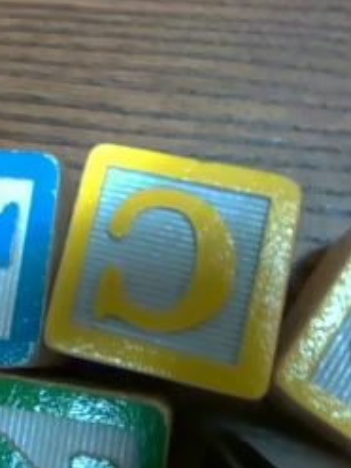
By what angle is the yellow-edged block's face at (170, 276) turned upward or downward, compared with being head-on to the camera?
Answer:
upward by 8 deg
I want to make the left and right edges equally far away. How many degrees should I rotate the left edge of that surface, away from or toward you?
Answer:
turn it toward me by 1 deg
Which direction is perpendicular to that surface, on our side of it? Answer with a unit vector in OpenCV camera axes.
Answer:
x=-0.01, y=-0.21, z=-0.98
